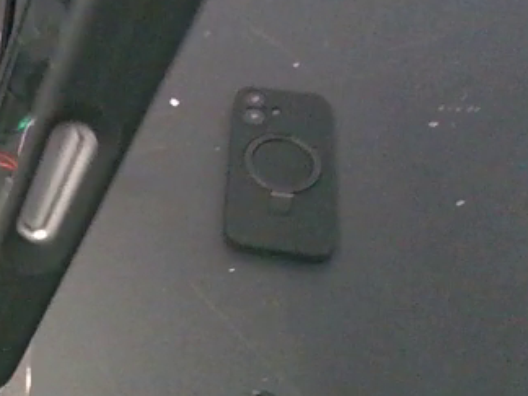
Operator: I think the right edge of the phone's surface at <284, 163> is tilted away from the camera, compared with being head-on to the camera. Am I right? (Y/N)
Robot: Y
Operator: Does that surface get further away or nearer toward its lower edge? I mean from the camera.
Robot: nearer
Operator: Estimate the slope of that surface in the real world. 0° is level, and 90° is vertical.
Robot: 0°
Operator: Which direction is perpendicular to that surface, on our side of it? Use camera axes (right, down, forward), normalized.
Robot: x=0.22, y=-0.56, z=-0.80
